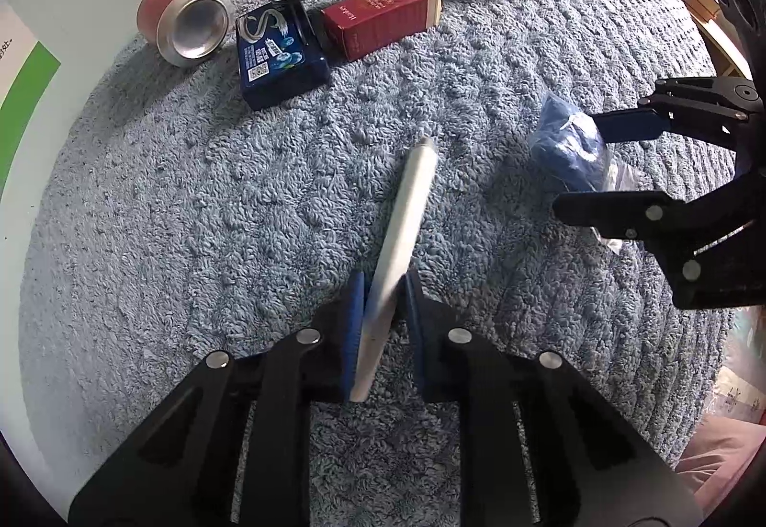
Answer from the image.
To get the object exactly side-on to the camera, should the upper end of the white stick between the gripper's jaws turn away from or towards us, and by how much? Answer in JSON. {"turn": "towards", "degrees": 3}
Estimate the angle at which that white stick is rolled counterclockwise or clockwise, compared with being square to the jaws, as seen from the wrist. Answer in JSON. {"direction": "CW", "degrees": 17}
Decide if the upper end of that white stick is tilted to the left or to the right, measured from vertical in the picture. Right
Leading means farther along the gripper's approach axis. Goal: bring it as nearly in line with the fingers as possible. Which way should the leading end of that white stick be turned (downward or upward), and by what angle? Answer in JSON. {"turn": "down", "degrees": 62}
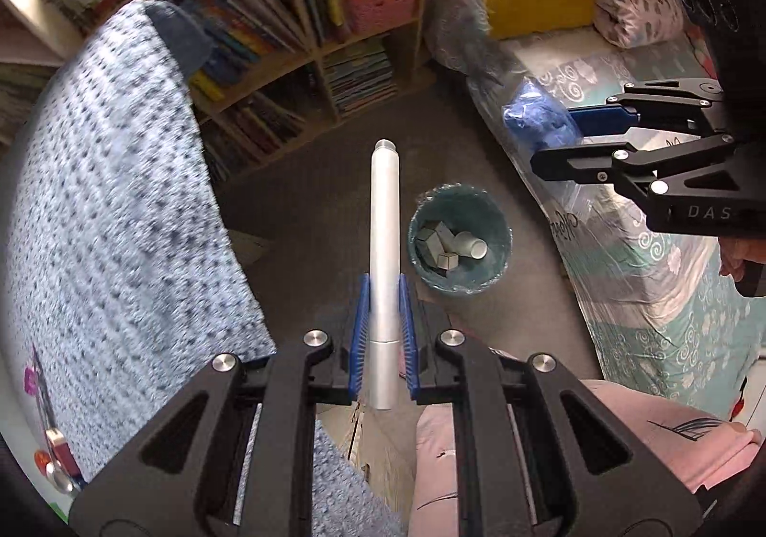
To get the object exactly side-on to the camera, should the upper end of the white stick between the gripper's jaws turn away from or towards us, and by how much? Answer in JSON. {"turn": "towards", "degrees": 7}
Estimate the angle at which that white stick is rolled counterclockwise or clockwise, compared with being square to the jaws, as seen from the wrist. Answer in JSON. {"direction": "CW", "degrees": 1}
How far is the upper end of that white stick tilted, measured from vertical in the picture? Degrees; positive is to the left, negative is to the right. -1
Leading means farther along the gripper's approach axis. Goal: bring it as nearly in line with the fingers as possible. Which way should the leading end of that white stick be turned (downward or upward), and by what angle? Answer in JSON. {"turn": "down", "degrees": 57}
